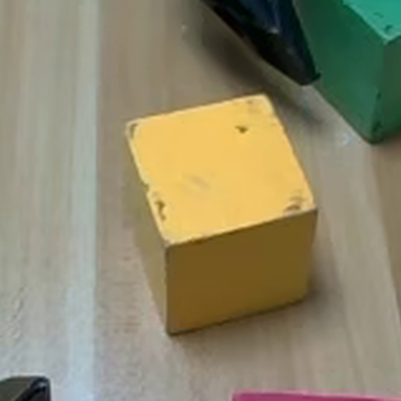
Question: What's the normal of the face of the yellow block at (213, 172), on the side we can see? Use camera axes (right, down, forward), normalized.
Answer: x=0.01, y=-0.67, z=-0.75

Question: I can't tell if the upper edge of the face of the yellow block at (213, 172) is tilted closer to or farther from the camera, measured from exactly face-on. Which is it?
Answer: Farther.

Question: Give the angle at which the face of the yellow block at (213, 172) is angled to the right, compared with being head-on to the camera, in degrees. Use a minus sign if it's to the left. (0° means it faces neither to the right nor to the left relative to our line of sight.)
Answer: 2

